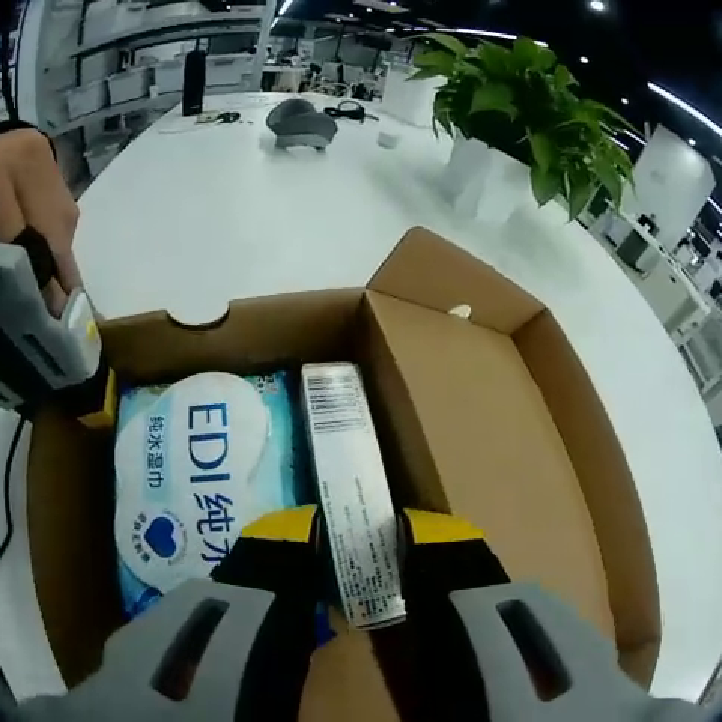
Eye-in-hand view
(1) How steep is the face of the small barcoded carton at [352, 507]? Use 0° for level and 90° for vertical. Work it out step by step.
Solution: Normal (right, down, forward): x=0.12, y=-0.58, z=-0.80
Up: x=0.24, y=-0.56, z=-0.79
Result: 7°
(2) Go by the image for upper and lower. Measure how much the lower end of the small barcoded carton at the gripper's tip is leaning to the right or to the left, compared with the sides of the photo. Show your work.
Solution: Ends: lower [379, 627]; upper [328, 360]
Result: right by 11°
